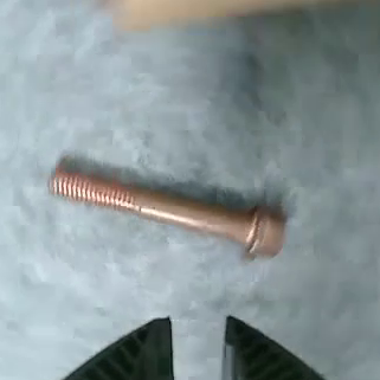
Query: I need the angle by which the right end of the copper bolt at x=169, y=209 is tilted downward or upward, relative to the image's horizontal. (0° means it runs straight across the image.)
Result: 14° down.
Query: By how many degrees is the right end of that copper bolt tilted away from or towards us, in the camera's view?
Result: 2° away.
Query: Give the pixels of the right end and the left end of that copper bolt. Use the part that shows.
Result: x=284, y=238 and x=50, y=179
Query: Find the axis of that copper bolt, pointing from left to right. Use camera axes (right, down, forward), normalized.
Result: x=0.97, y=0.25, z=0.06
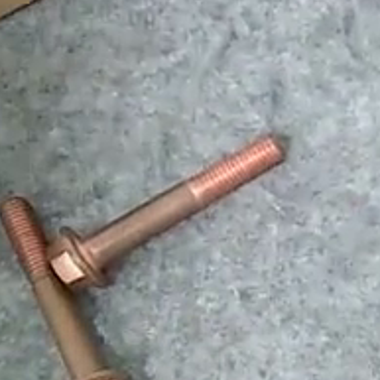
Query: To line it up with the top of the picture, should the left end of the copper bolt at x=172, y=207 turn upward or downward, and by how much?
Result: Turn it 30° up.
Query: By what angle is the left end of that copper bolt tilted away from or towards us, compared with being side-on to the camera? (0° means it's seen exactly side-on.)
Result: 3° away.
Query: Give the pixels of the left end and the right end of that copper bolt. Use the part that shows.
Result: x=56, y=275 and x=283, y=142
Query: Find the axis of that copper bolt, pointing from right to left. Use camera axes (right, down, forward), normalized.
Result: x=-0.85, y=0.53, z=0.03
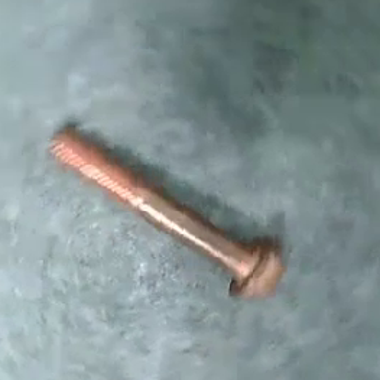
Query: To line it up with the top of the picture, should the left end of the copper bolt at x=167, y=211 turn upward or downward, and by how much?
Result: Turn it 33° down.
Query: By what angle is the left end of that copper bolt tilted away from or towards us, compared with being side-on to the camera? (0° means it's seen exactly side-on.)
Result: 9° towards.
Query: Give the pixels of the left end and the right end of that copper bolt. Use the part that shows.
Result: x=53, y=136 and x=278, y=283
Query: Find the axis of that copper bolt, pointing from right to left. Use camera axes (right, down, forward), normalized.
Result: x=-0.82, y=-0.54, z=-0.16
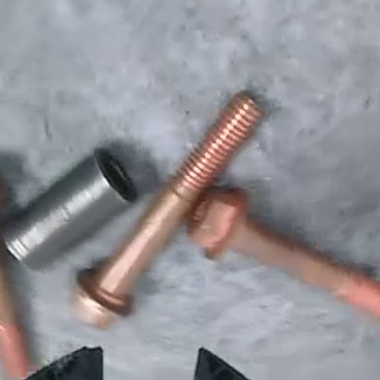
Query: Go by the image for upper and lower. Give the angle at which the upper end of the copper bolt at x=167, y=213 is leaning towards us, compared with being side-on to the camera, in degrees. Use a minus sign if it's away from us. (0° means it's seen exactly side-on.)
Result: 15
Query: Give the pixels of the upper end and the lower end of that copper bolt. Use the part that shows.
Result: x=254, y=99 and x=82, y=321
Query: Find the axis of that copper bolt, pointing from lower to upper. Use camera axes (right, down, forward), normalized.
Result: x=0.60, y=-0.77, z=-0.19
